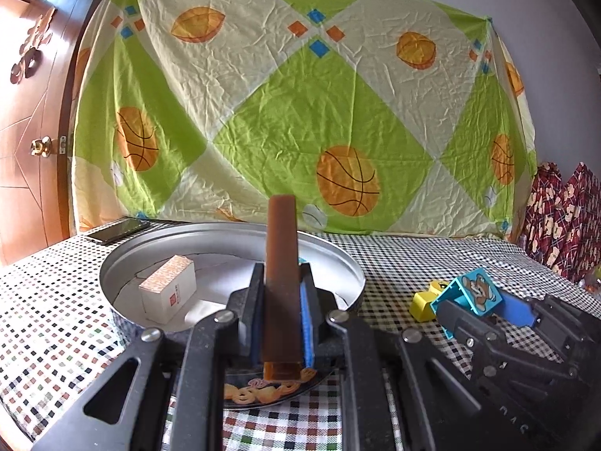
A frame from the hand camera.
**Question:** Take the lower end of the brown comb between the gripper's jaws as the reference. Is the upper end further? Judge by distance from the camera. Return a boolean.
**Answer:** True

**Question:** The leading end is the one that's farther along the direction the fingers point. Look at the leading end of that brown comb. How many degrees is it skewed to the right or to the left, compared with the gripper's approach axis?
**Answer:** 0°

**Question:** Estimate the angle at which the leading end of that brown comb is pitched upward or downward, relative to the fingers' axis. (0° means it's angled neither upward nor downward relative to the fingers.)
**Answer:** 36° up

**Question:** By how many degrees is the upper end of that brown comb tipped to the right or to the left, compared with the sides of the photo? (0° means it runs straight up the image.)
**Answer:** 0°

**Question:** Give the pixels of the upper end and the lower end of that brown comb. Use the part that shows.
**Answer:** [282, 194] and [281, 381]

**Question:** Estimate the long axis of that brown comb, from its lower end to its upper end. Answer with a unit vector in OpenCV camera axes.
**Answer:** x=-0.04, y=-0.82, z=0.57

